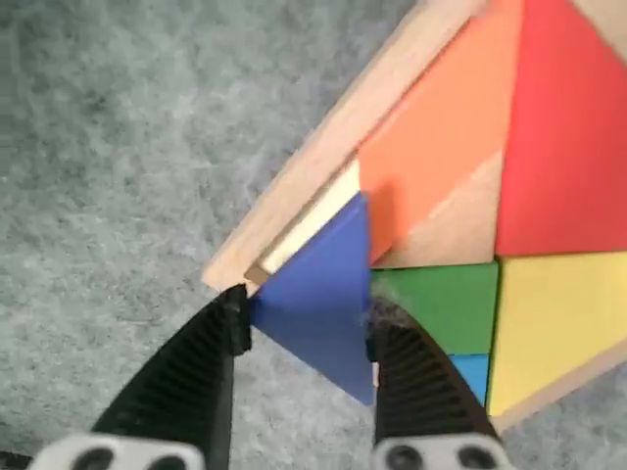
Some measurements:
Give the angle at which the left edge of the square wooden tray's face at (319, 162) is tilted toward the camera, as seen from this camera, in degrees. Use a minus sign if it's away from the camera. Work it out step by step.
Normal (right, down, forward): x=-0.11, y=0.47, z=-0.88
Result: -6
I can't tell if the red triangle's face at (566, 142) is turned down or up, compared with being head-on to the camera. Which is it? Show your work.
Normal (right, down, forward): x=-0.09, y=0.51, z=-0.85
Result: down
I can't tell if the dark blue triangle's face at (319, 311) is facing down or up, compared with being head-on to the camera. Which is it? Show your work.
Normal (right, down, forward): x=-0.17, y=0.49, z=-0.85
Result: down
